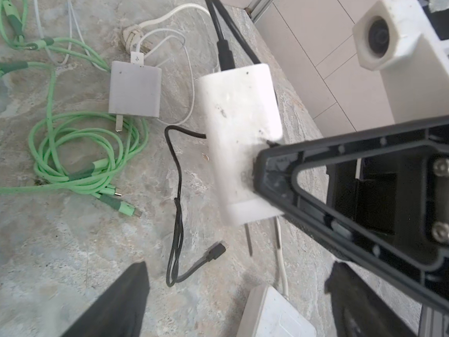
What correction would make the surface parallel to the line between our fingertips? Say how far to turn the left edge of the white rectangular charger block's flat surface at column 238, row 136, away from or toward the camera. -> Turn it 2 degrees away from the camera.
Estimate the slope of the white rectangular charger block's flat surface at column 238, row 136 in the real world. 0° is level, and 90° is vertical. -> 48 degrees.
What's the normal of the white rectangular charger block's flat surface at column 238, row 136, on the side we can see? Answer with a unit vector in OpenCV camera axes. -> (-0.01, 0.07, -1.00)
